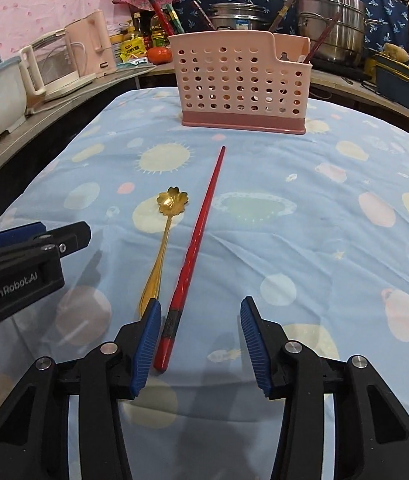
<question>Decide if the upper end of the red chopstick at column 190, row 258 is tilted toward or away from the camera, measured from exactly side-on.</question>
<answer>Away.</answer>
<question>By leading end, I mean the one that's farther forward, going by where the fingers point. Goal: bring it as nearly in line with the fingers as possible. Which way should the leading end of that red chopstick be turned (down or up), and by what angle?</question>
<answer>Turn it 39 degrees down.</answer>
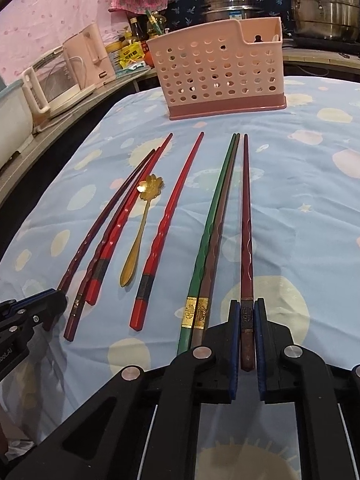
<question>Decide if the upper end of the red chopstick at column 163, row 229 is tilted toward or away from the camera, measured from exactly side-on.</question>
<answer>Away.</answer>
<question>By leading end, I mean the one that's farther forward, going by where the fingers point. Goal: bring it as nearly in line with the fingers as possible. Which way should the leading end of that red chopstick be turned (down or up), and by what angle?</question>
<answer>Turn it 42 degrees down.</answer>
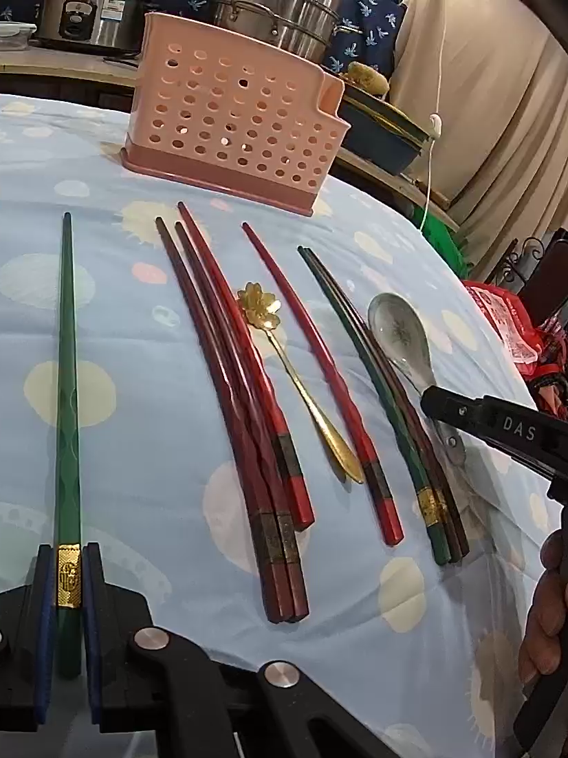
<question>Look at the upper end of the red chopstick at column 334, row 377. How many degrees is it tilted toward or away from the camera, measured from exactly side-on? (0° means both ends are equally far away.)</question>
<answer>37 degrees away.</answer>
